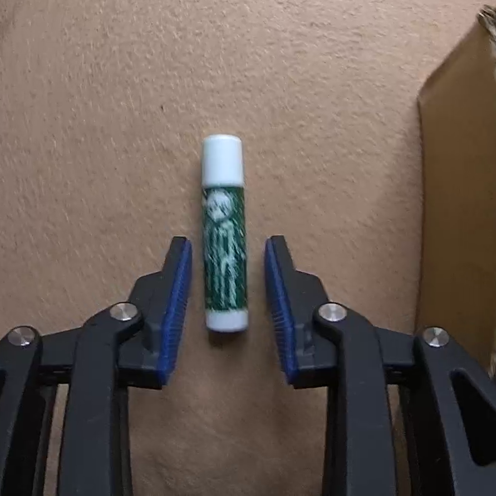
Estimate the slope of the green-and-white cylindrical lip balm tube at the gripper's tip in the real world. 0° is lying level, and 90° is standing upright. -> 2 degrees
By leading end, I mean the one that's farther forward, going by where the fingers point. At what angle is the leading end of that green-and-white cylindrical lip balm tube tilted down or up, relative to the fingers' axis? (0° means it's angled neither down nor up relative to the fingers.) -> 60 degrees up
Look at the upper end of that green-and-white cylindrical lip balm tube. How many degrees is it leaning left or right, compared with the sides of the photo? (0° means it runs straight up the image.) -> 1 degree left
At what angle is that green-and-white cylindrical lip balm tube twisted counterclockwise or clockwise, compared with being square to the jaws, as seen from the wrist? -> 1 degree counterclockwise
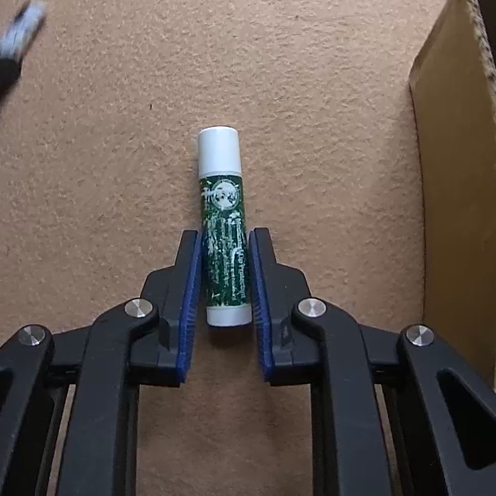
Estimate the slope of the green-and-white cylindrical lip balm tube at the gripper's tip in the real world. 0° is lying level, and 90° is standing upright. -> 2 degrees
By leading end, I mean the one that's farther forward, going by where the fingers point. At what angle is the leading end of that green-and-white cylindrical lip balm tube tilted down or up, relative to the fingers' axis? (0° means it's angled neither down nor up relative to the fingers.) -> 55 degrees up
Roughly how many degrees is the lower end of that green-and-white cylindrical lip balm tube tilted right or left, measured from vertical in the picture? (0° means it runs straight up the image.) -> 4 degrees right
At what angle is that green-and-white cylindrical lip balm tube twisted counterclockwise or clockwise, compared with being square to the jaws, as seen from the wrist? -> 5 degrees counterclockwise
